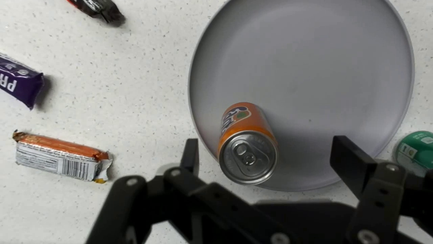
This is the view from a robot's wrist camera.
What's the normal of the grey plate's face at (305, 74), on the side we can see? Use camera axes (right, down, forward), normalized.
x=-0.01, y=0.28, z=-0.96
